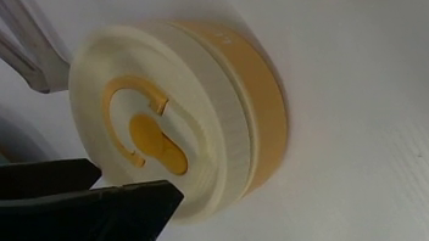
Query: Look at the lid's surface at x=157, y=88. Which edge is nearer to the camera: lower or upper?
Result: the upper edge
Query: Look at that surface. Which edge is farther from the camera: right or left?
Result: the left edge
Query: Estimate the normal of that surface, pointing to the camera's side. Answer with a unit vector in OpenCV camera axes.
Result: [-0.64, 0.19, -0.74]
